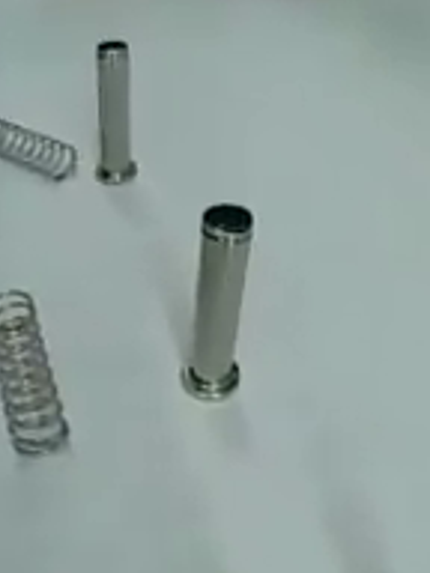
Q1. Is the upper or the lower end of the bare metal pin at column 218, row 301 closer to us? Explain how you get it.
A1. Ends: upper column 228, row 204; lower column 209, row 399
Axis, lower to upper (right, down, forward): [0.07, -0.74, -0.67]
Result: upper

